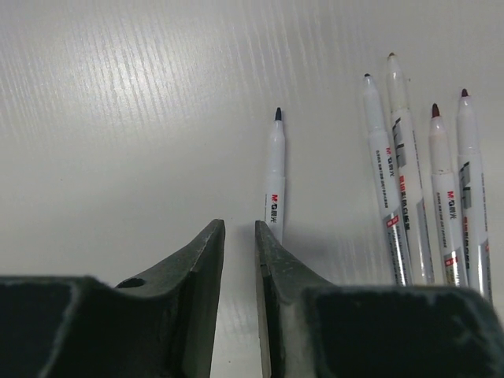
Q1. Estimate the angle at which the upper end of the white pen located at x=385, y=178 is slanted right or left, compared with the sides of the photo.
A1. left by 10 deg

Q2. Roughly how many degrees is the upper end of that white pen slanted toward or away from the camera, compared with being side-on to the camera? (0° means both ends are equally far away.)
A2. toward by 9 deg

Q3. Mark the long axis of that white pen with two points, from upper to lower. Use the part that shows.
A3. x=366, y=74 and x=404, y=285

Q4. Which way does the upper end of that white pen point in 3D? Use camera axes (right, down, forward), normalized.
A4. (-0.22, -0.97, -0.09)

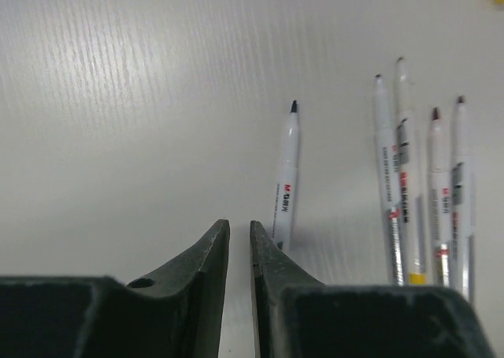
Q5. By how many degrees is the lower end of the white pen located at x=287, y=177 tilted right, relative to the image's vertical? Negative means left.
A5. -5

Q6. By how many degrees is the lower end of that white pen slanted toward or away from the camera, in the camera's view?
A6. away by 3 deg

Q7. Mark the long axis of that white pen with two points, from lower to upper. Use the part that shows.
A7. x=280, y=252 and x=294, y=100

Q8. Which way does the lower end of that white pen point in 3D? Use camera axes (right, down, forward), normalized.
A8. (-0.08, 0.99, 0.06)

